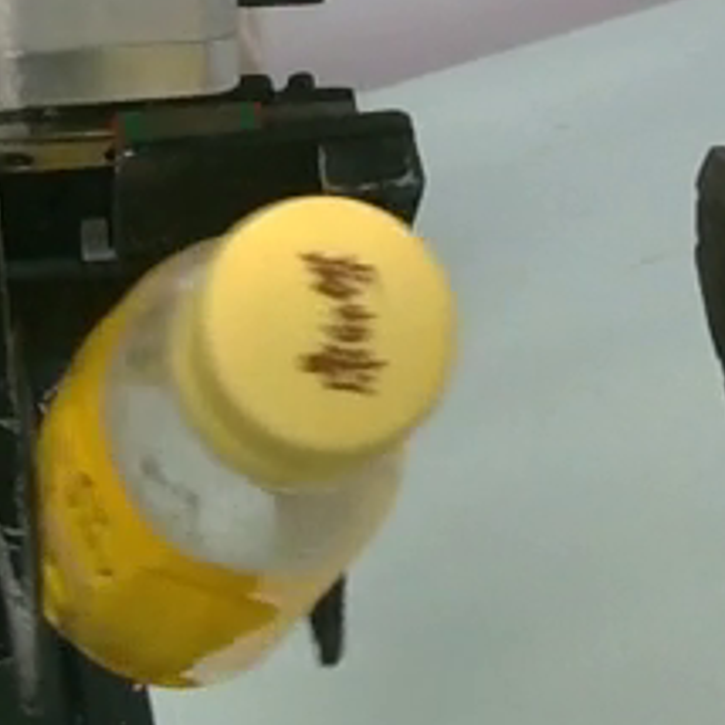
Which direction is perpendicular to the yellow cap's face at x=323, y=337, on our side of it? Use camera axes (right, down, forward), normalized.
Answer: [0.19, -0.28, -0.94]
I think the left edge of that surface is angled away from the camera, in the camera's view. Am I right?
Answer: no
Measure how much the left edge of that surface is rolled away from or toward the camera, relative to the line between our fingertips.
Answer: 10 degrees toward
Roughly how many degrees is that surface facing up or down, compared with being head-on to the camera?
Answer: 18 degrees up
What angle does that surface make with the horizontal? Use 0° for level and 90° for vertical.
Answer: 35 degrees
